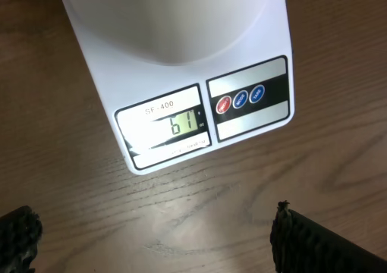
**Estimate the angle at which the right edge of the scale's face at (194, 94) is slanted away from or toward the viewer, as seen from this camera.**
18° away from the viewer.

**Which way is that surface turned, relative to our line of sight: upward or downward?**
Downward.

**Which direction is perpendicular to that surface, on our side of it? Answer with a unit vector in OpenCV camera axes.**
x=0.30, y=0.37, z=-0.88

